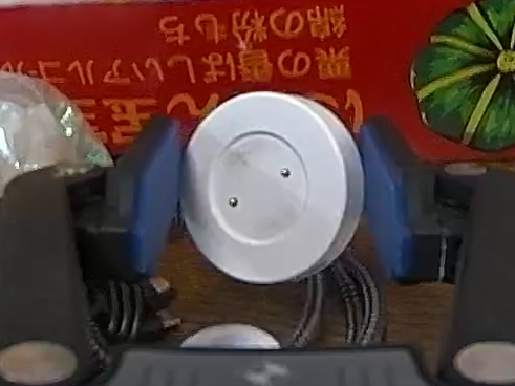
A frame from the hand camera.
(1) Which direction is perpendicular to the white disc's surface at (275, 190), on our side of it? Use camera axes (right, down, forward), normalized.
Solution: x=-0.29, y=0.05, z=-0.95
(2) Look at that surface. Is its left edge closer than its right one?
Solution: no
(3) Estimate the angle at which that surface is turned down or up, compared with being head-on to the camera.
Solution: 3° down
